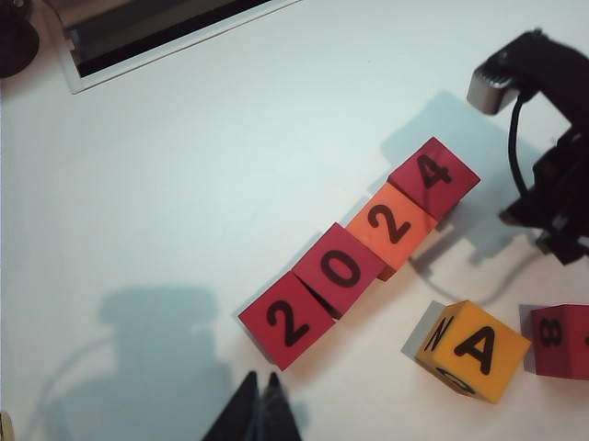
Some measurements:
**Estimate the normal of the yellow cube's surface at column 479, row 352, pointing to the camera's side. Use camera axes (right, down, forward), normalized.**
x=-0.05, y=-0.28, z=-0.96

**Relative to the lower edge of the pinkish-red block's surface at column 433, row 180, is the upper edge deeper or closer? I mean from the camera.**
deeper

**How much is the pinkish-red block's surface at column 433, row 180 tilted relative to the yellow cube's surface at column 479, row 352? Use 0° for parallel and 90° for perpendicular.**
5°

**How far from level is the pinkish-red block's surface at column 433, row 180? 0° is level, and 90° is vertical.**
5°

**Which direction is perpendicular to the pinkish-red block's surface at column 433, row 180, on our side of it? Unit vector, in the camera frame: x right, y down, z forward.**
x=0.01, y=-0.22, z=-0.97

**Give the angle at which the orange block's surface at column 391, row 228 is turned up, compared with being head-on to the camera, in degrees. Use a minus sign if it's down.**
12

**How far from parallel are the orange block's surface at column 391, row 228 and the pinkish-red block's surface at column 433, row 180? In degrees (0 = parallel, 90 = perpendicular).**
1°

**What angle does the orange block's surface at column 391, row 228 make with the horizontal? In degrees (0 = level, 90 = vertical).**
5°

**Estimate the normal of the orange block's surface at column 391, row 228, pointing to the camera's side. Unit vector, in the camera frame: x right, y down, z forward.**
x=-0.01, y=-0.22, z=-0.98

